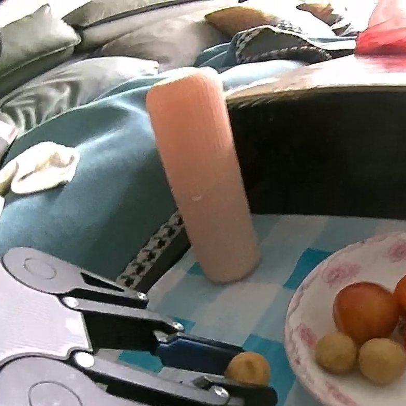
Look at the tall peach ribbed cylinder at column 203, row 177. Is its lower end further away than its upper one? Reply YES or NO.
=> YES
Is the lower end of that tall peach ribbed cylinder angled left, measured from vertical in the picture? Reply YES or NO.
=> NO
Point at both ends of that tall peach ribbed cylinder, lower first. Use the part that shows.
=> column 234, row 282 and column 180, row 72
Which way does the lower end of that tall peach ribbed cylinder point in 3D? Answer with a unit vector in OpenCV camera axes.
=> (0.28, 0.88, 0.38)
